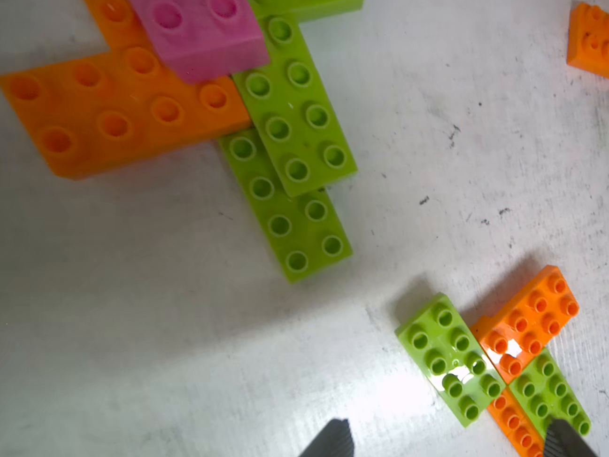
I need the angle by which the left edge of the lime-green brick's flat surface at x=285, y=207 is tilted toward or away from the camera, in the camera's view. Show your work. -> Normal (right, down, forward): [-0.06, 0.01, -1.00]
Result: Away by 6°
